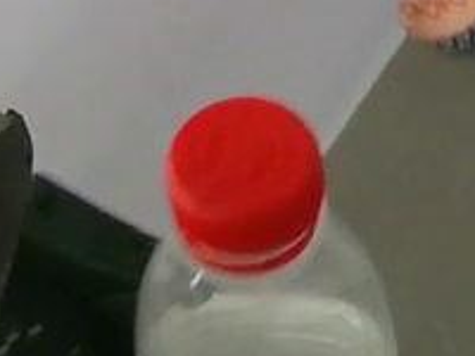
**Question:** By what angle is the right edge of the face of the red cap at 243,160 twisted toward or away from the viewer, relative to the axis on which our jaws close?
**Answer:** toward by 3 degrees

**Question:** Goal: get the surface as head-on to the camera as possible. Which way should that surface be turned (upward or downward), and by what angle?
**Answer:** turn it down by 29 degrees

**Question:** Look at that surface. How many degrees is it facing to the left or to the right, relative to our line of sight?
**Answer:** left by 6 degrees

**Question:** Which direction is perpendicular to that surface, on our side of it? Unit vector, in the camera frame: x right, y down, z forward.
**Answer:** [-0.10, -0.46, -0.88]

